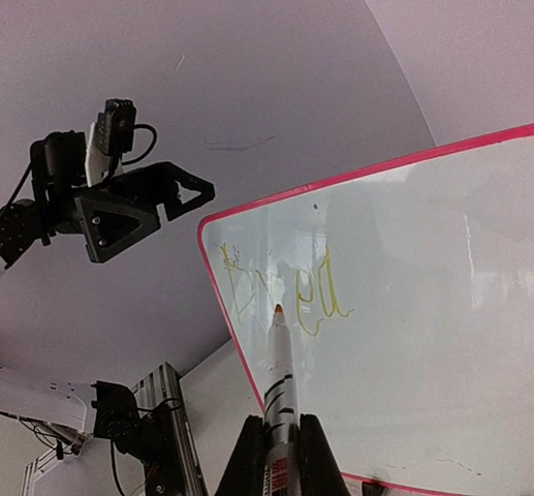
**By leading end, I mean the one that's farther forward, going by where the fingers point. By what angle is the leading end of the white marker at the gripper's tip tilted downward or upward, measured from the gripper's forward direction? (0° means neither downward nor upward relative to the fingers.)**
2 deg down

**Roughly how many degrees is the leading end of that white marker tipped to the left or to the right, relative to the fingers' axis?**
1 deg left

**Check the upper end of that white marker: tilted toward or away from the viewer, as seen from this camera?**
away

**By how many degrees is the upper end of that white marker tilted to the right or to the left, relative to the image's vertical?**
1 deg left

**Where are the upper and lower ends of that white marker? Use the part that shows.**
(279, 304) and (282, 495)

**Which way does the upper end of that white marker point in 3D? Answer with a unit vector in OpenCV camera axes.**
[0.03, -0.41, 0.91]

